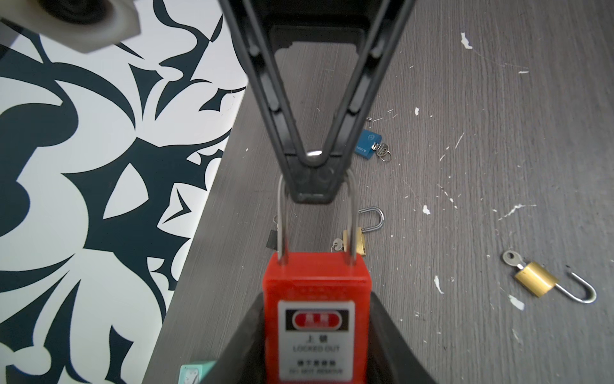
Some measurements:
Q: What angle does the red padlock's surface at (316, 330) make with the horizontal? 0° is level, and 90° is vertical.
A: 45°
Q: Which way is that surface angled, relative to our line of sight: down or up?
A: down
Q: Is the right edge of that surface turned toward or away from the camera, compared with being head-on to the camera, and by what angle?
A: 0°
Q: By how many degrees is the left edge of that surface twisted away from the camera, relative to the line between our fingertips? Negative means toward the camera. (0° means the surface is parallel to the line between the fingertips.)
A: 1
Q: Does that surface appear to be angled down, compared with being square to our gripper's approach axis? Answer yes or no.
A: no
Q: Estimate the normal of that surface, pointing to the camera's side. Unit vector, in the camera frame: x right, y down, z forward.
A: [-0.05, 0.14, -0.99]
